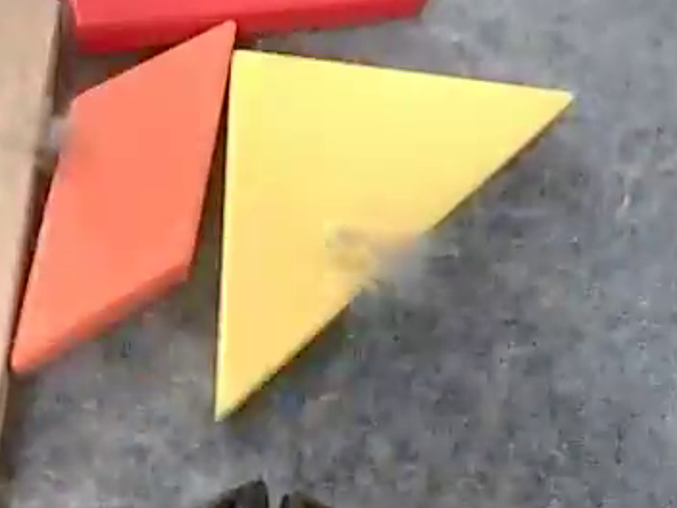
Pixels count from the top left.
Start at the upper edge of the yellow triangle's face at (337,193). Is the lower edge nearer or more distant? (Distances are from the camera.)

Nearer

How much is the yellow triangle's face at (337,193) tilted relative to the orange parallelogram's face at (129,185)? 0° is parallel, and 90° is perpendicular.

3°

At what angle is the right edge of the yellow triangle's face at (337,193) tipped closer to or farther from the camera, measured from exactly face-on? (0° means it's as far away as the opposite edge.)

15° farther

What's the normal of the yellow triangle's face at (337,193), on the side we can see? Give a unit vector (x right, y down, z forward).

x=0.23, y=-0.33, z=-0.92

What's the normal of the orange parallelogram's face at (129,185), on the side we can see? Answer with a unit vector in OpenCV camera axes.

x=0.24, y=-0.38, z=-0.89

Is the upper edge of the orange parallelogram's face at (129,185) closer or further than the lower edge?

Further

